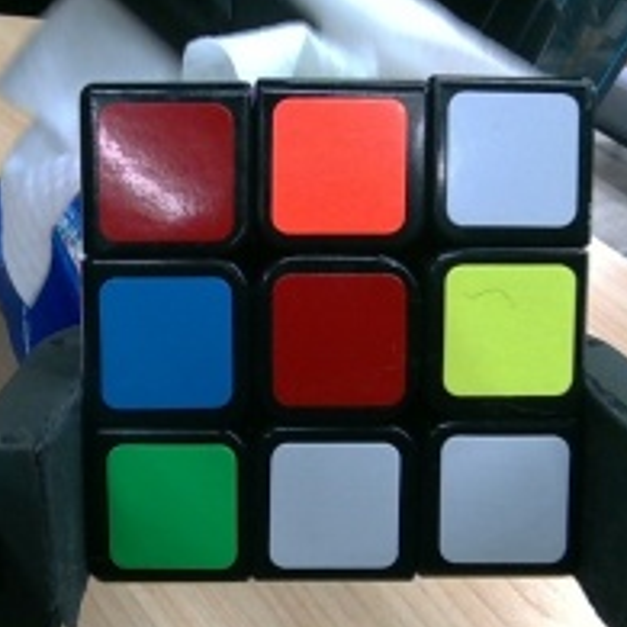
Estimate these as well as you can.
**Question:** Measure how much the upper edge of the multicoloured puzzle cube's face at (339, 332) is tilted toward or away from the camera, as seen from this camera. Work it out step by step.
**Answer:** Normal (right, down, forward): (0.08, 0.07, -0.99)
Result: Toward by 6 degrees.

